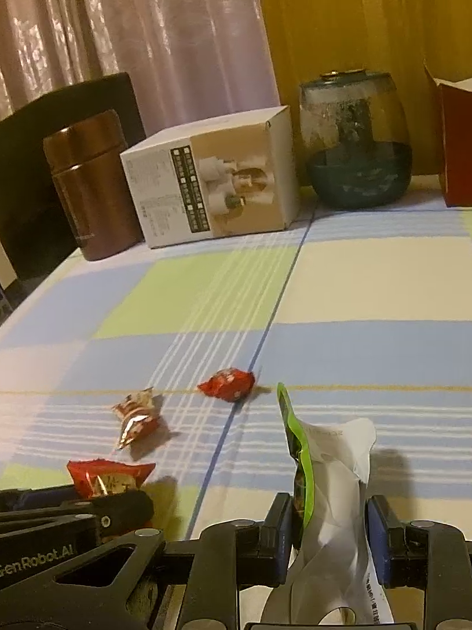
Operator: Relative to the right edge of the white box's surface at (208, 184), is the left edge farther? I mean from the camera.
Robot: yep
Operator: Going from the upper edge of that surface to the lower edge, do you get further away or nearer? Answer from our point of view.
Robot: further away
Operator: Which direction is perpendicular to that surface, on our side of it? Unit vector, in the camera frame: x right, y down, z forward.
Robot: x=-0.27, y=0.54, z=-0.80
